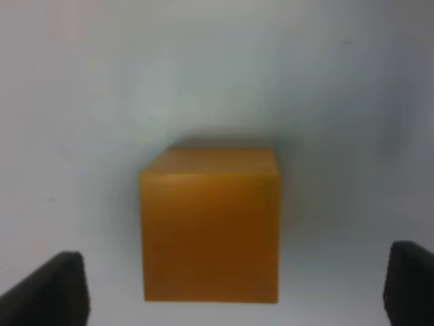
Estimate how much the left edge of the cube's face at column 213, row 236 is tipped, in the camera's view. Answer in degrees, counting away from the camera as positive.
5

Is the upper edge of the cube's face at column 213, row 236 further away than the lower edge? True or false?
false

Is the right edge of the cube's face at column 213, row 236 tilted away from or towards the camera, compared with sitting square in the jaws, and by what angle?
towards the camera by 6°

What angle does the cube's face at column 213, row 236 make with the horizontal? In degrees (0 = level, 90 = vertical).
0°

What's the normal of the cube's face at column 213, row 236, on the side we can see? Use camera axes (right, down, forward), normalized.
(-0.07, 0.15, -0.99)

